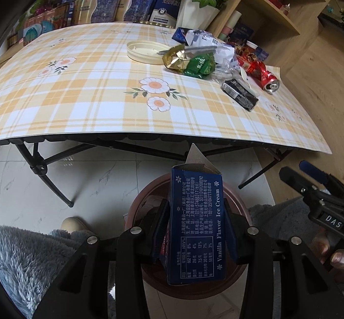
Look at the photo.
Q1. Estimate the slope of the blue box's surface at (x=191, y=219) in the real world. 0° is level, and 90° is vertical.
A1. 12°

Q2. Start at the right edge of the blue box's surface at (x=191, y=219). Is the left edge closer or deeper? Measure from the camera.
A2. closer

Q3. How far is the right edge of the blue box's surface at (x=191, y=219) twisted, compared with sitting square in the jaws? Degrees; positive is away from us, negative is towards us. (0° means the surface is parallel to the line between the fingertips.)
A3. 11

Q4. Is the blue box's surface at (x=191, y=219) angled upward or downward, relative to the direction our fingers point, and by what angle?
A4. up by 41°

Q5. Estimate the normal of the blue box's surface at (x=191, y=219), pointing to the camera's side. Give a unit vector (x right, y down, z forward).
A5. [0.08, -0.45, -0.89]

